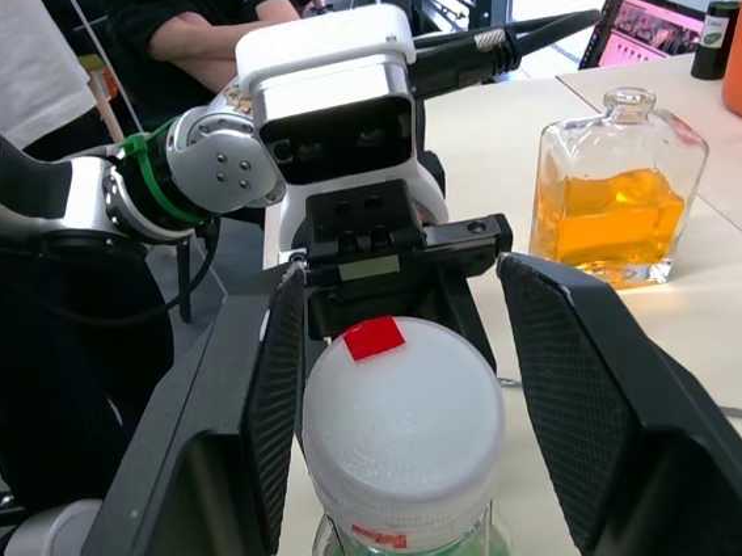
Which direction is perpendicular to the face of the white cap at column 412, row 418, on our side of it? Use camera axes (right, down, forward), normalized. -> [-0.04, -0.58, -0.81]
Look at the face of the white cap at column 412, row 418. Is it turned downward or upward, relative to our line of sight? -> Up
